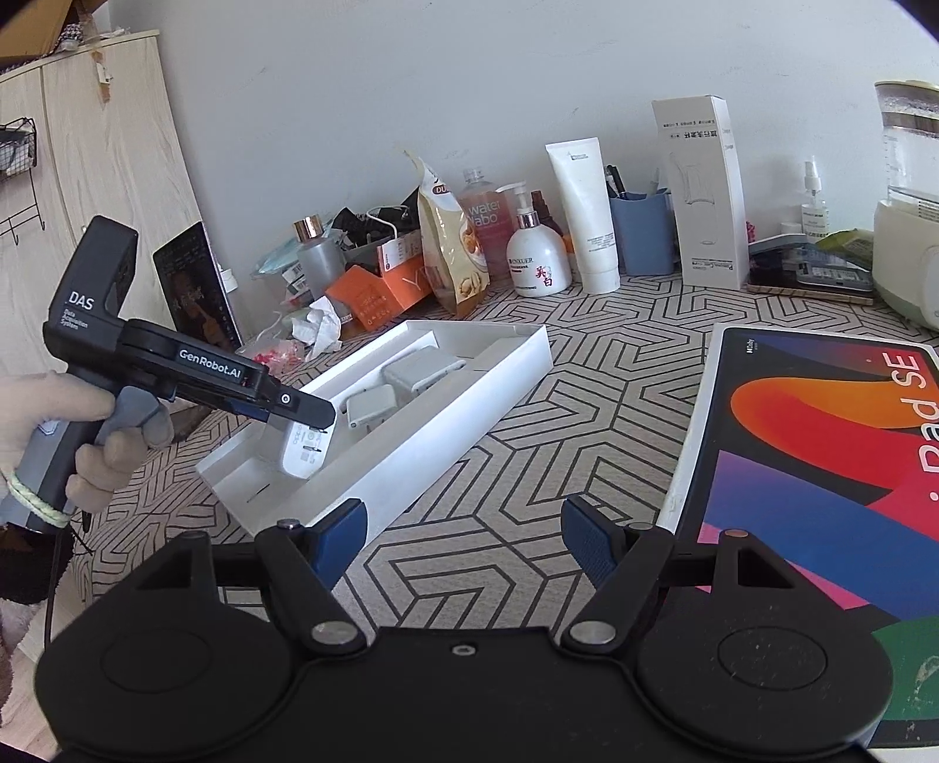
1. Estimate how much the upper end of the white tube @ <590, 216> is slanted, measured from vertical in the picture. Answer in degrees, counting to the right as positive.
-10
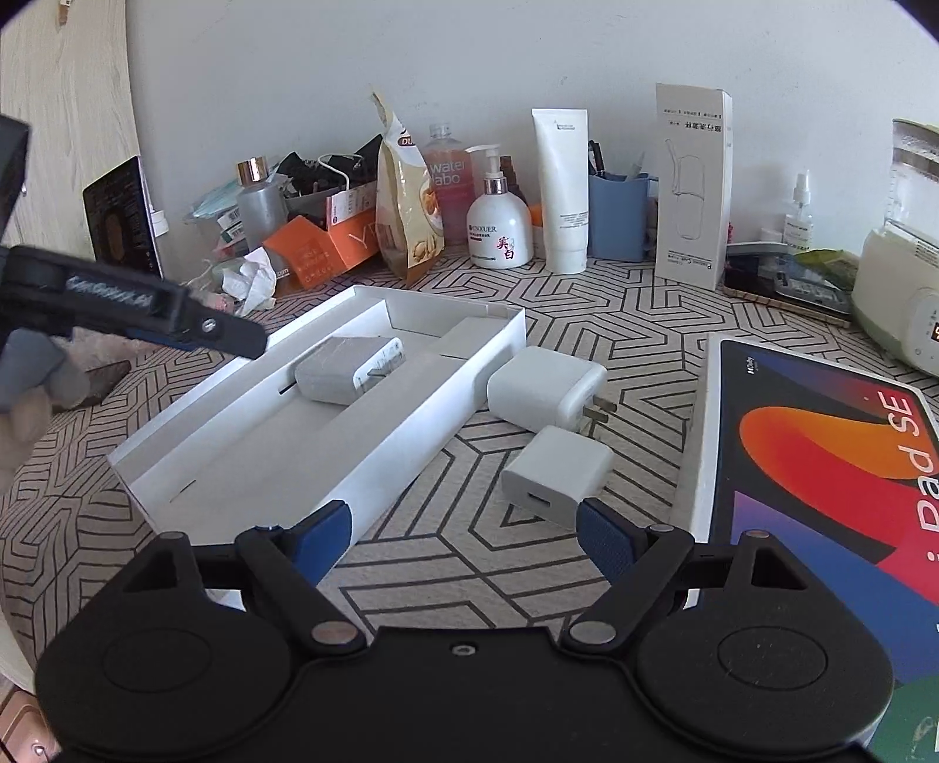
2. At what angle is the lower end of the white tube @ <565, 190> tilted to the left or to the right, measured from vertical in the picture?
To the right by 3 deg.
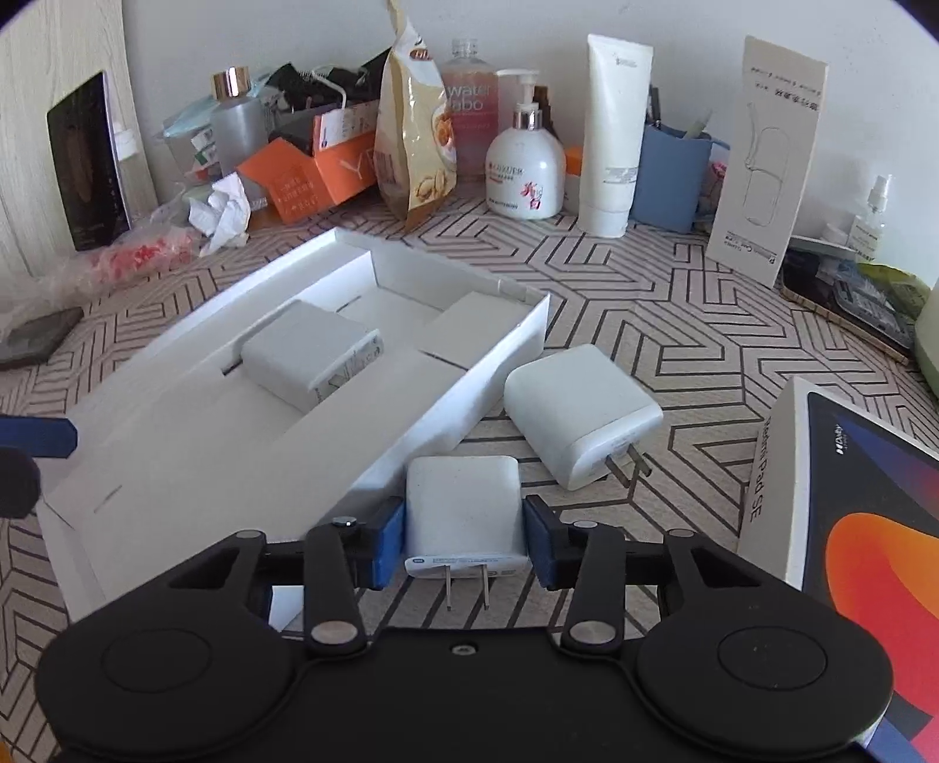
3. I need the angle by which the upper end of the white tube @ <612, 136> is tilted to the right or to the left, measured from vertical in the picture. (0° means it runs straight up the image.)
To the right by 5 deg.
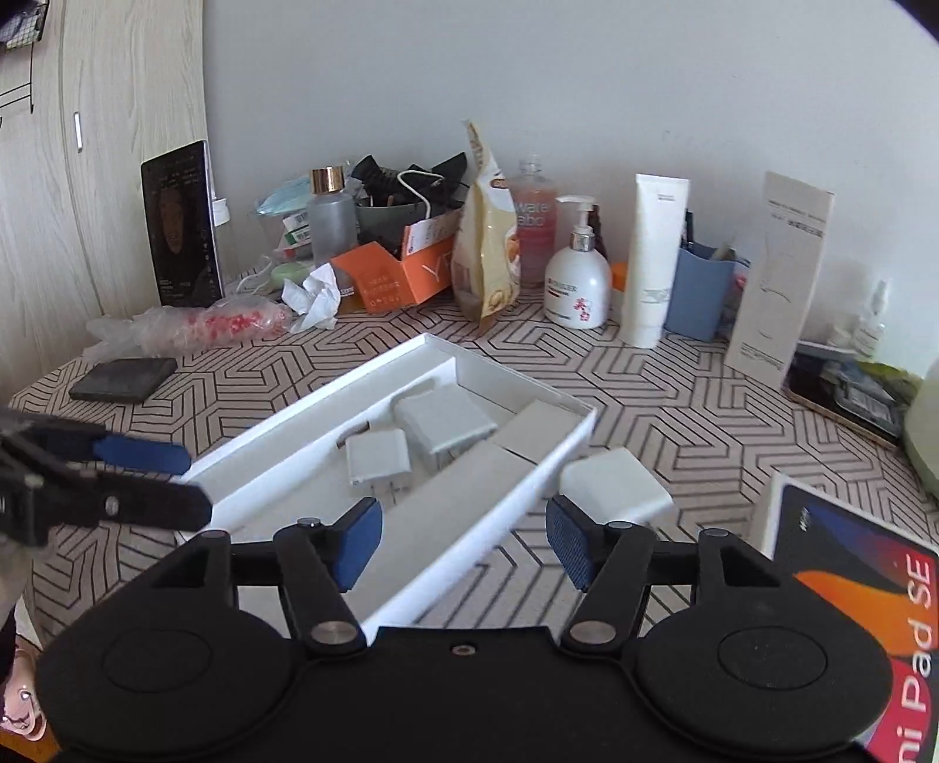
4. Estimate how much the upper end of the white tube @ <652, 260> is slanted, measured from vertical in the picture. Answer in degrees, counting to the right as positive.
10
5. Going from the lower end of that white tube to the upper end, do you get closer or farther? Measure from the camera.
Closer.
